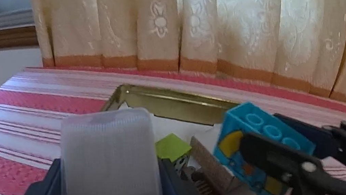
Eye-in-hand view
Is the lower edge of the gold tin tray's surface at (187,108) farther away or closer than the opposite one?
Farther away
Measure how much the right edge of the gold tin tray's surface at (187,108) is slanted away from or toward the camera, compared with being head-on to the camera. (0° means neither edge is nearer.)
4° toward
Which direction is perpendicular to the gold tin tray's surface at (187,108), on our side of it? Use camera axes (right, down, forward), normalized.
[-0.12, 0.39, -0.91]
